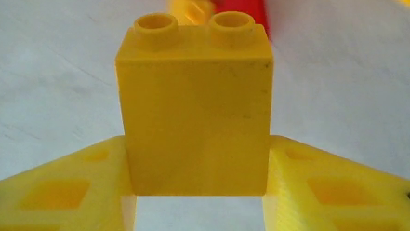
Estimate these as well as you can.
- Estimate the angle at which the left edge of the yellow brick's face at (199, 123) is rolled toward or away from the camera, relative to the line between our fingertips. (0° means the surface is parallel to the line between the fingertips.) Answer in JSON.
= {"direction": "away", "degrees": 3}
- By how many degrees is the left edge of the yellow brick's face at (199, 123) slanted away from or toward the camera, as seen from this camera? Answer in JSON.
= {"direction": "away", "degrees": 3}
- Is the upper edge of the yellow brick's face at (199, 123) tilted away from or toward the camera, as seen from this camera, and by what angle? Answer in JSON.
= {"direction": "toward", "degrees": 36}
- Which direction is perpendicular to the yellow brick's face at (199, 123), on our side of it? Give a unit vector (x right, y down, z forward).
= x=-0.03, y=0.57, z=-0.82
